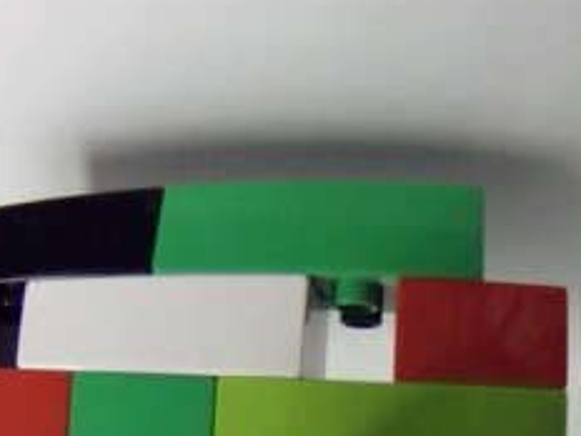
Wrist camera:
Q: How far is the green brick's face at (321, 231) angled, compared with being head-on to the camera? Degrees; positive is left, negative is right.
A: 7
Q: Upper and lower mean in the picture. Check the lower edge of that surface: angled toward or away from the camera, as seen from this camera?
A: Toward.
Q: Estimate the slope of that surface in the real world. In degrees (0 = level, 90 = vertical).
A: 68°.
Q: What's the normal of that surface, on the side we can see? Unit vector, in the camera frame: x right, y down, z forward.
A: (-0.17, -0.38, -0.91)
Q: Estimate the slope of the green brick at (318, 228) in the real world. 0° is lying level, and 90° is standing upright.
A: 4°.
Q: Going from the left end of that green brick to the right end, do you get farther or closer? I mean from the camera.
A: Closer.
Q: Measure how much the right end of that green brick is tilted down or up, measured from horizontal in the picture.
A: 0°.
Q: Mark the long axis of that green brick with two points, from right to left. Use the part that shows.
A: (483, 233) and (153, 233)
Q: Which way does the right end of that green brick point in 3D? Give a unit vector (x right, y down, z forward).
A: (0.98, 0.00, -0.18)
